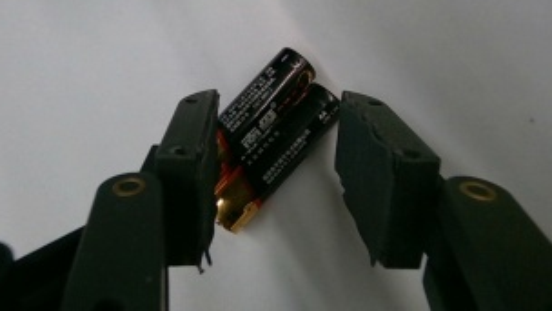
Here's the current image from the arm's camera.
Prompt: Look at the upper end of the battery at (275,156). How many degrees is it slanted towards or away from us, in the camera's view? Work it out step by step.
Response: Ends: upper (333,94); lower (216,220)
Axis, lower to upper (right, down, forward): (0.68, -0.73, -0.01)
Result: 1° towards

